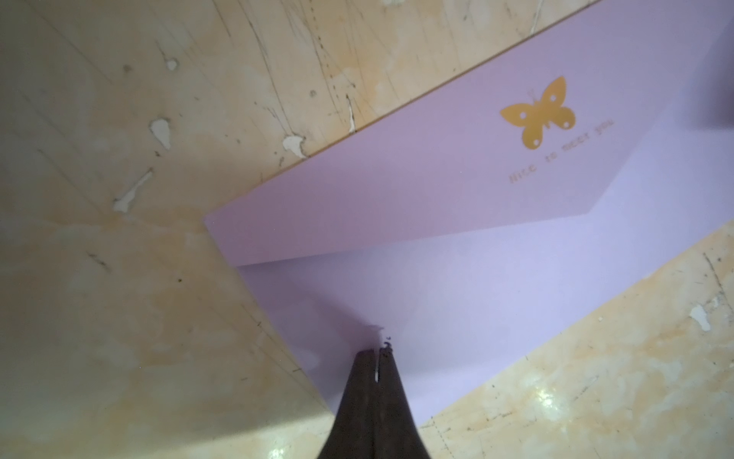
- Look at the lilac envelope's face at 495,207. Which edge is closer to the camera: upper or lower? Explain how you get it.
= Normal (right, down, forward): x=0.18, y=0.24, z=-0.95
Result: The upper edge.
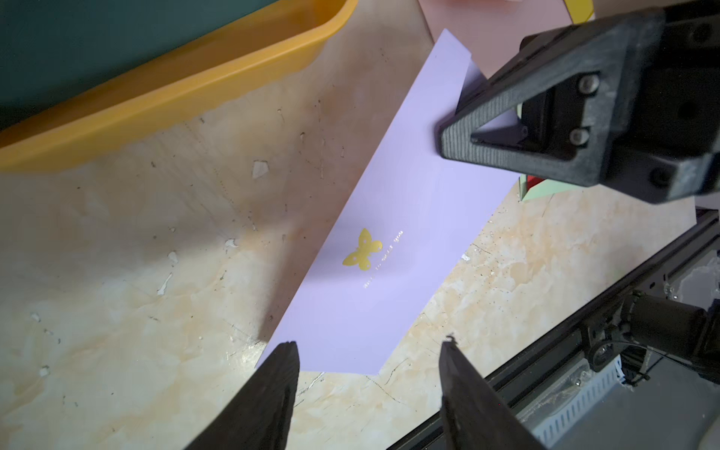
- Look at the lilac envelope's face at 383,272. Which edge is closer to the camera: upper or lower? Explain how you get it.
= Normal (right, down, forward): x=0.21, y=0.45, z=-0.87
Result: The upper edge.
